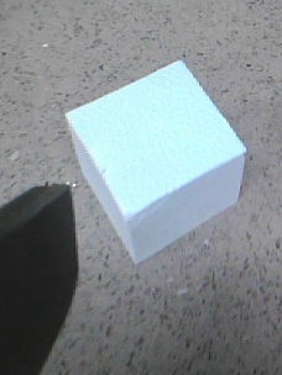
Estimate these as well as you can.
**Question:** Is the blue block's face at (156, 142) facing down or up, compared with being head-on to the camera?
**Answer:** Up.

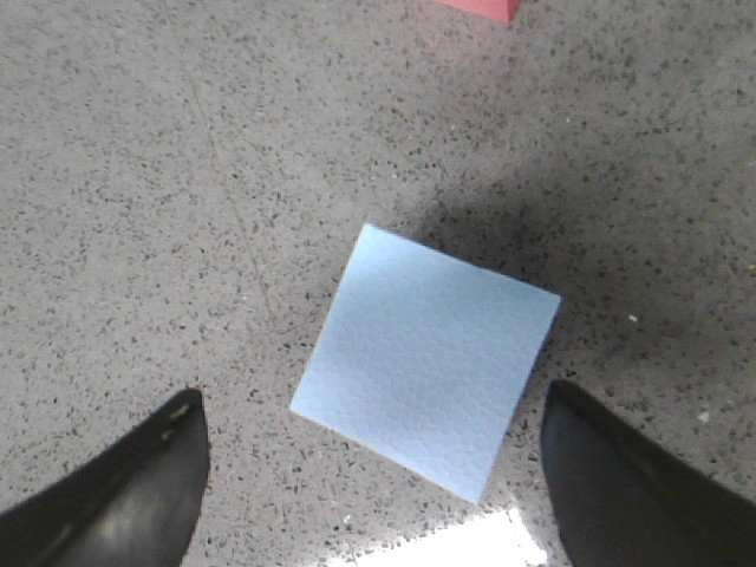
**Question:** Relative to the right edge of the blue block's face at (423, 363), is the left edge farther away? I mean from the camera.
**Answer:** Yep.

